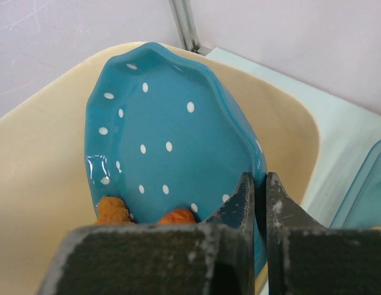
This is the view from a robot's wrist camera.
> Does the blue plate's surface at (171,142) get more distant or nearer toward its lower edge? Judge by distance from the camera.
More distant
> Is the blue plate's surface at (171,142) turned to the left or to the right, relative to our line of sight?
To the left
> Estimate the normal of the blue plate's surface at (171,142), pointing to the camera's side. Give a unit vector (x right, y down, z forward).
(-0.73, 0.16, -0.66)
